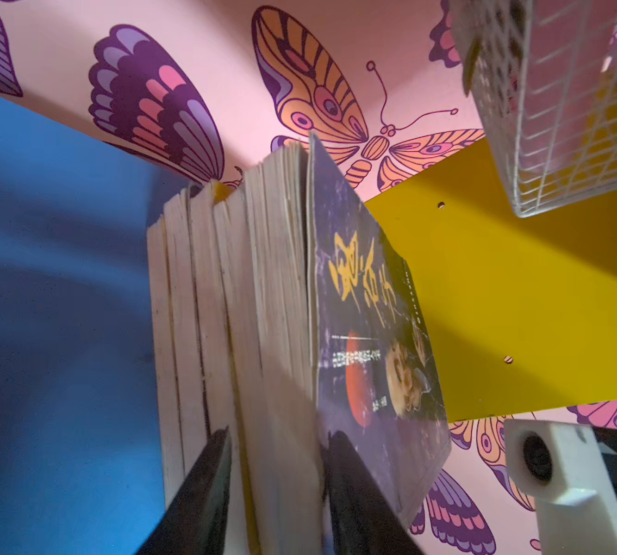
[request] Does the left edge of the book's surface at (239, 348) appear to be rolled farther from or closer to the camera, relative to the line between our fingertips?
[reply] farther from the camera
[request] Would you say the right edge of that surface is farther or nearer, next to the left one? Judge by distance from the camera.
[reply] nearer
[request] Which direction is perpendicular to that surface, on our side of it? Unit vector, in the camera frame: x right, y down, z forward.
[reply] x=-0.57, y=-0.12, z=-0.81
